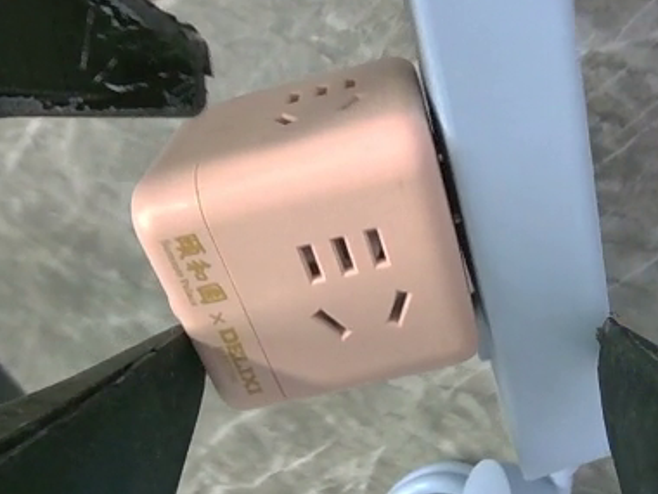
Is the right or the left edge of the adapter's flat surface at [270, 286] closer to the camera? right
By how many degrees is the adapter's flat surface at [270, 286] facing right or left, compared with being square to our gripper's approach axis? 3 degrees right
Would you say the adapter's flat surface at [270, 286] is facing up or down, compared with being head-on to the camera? down
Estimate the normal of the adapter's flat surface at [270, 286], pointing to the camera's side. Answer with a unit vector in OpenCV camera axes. [-0.08, 0.48, -0.88]
